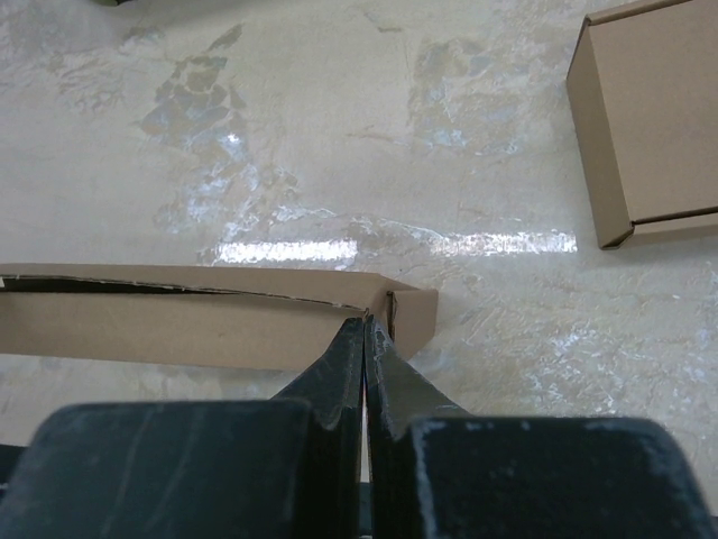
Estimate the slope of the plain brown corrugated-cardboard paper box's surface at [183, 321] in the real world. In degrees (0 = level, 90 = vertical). 3 degrees
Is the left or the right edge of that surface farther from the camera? left
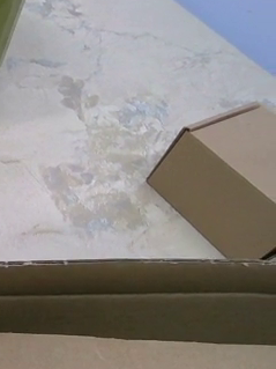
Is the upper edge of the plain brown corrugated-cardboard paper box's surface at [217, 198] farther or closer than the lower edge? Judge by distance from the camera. closer
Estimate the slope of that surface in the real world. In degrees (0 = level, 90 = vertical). 90 degrees
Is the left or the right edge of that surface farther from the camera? left
